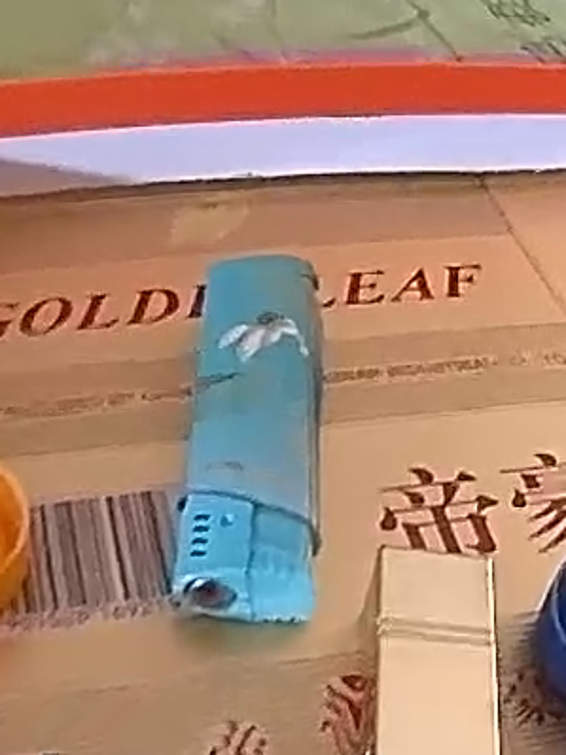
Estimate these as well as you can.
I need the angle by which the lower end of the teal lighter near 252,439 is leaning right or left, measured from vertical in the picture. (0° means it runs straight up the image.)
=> 5° left.
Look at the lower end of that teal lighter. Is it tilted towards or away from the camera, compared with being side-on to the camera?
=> Towards the camera.
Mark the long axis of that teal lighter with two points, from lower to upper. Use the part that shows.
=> 238,624 and 268,254
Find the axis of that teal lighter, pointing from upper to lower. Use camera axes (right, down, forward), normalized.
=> [-0.04, 0.69, -0.72]
